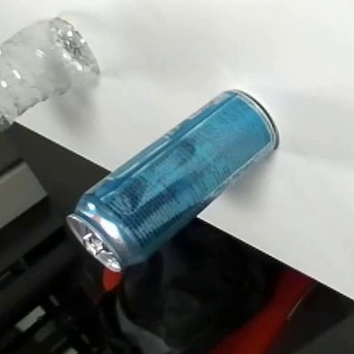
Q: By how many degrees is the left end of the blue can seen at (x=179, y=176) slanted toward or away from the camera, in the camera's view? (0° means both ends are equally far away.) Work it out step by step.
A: Ends: left (x=91, y=254); right (x=260, y=106)
Axis, right to left (right, down, forward): x=-0.70, y=0.64, z=-0.31
Result: 19° toward the camera.
